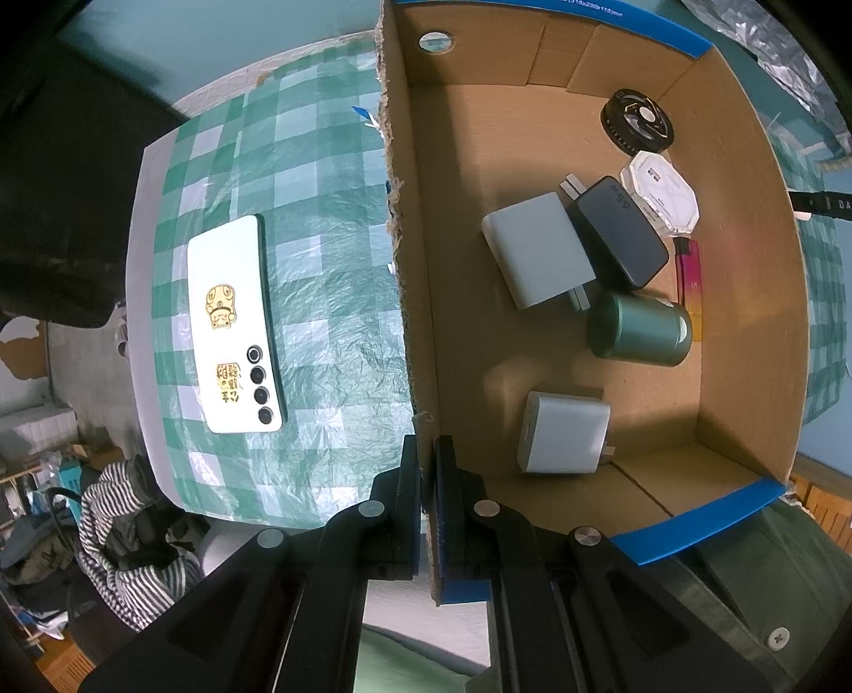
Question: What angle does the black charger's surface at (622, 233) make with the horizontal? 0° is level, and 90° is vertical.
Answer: 2 degrees

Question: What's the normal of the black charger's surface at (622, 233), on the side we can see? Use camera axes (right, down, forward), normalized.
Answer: [-0.09, 0.07, -0.99]

